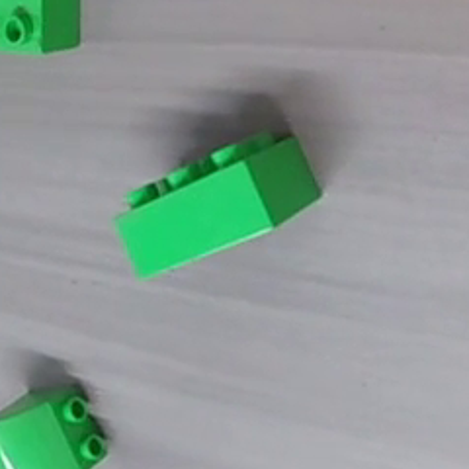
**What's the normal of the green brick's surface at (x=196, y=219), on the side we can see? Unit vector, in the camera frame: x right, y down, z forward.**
[-0.47, 0.30, -0.83]

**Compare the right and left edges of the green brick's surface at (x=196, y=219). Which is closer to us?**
the right edge

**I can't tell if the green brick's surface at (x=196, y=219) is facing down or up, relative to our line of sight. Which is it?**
down

